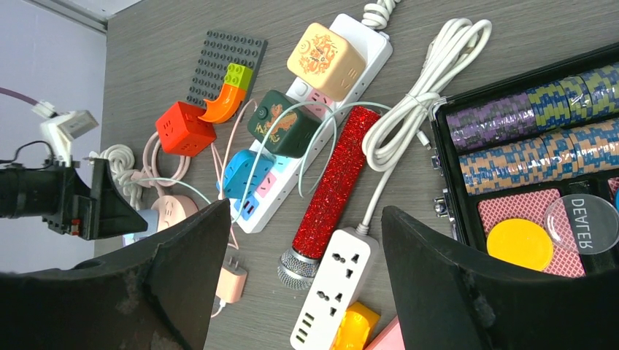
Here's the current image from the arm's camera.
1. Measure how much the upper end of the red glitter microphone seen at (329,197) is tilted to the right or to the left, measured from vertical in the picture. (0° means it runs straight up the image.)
To the right by 23°.
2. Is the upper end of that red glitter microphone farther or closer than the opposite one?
Closer.
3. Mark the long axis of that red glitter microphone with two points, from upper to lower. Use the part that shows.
(367,109) and (291,288)
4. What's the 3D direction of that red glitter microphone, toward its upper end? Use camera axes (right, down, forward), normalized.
(0.38, -0.92, -0.10)
